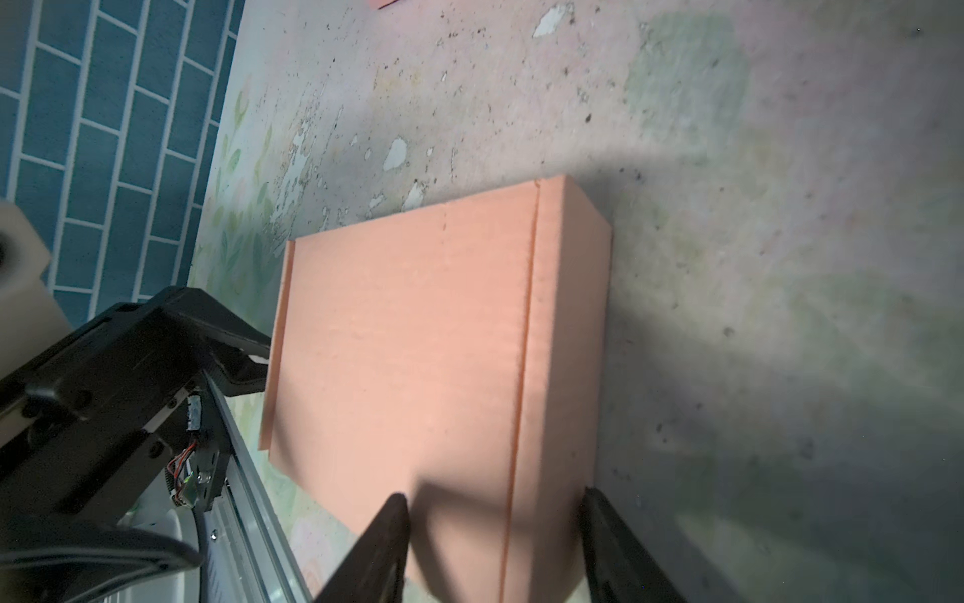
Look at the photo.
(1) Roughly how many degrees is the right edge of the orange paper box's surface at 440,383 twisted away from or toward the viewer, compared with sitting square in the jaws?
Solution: Toward the viewer by 38 degrees.
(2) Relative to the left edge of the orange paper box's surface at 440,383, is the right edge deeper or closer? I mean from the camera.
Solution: Closer.
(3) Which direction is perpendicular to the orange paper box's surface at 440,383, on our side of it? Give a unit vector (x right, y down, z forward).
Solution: x=-0.63, y=-0.15, z=-0.76
